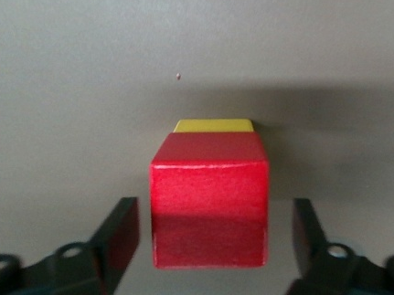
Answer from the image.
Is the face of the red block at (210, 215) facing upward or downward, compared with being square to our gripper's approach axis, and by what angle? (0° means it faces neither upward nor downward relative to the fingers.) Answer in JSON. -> {"direction": "down", "degrees": 1}
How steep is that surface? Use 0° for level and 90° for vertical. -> 1 degree
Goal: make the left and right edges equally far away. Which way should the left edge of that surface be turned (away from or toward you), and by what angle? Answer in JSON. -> {"turn": "toward", "degrees": 2}
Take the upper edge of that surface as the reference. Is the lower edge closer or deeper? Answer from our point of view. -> deeper
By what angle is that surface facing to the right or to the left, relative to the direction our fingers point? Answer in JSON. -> {"direction": "right", "degrees": 2}
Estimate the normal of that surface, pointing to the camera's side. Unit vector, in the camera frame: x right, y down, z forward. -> [-0.08, 0.29, -0.95]
